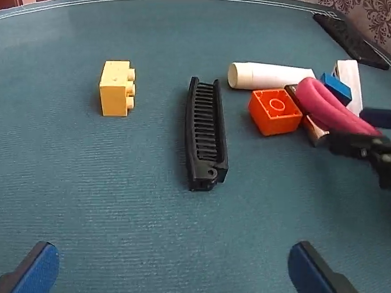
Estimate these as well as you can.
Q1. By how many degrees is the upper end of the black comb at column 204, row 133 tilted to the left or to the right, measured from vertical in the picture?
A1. to the left by 3°

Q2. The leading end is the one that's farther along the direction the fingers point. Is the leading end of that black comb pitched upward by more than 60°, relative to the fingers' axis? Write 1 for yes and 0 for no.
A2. 0

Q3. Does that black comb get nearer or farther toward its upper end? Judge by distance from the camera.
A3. farther

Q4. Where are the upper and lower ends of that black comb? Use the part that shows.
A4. column 201, row 76 and column 207, row 190

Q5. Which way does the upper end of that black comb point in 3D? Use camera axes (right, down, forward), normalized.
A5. (-0.01, -0.77, 0.64)

